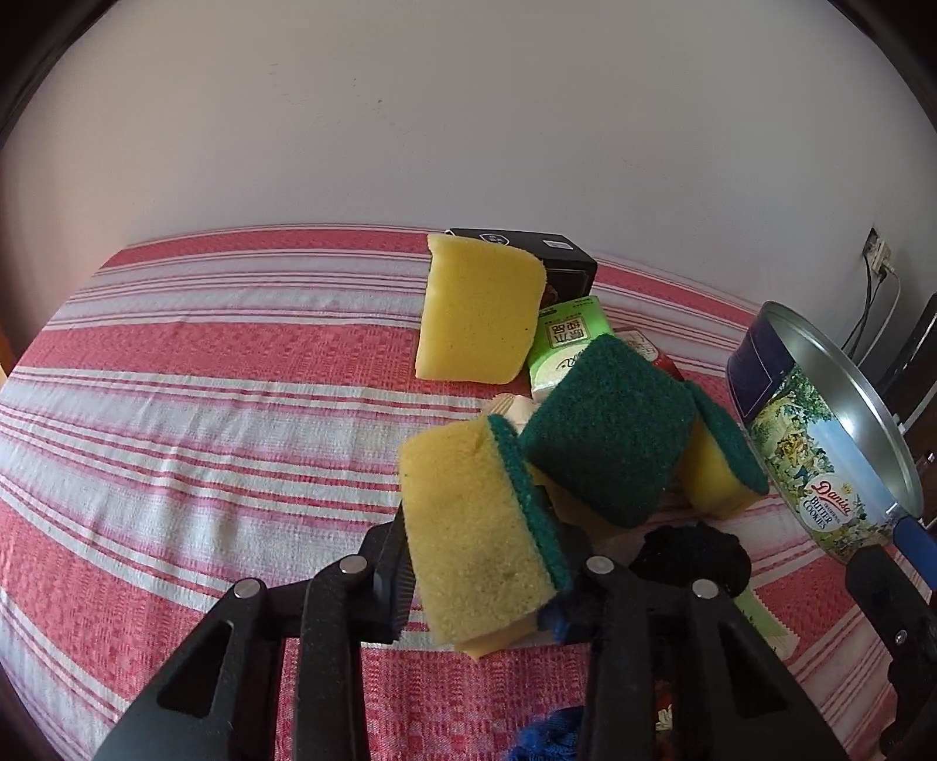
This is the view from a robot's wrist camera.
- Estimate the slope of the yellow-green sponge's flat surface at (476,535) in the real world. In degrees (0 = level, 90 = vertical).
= 13 deg
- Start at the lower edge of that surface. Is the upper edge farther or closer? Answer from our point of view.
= farther
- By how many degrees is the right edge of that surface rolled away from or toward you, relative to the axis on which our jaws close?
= toward me by 6 deg
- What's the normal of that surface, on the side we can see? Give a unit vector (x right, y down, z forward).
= x=-0.10, y=-0.71, z=-0.70
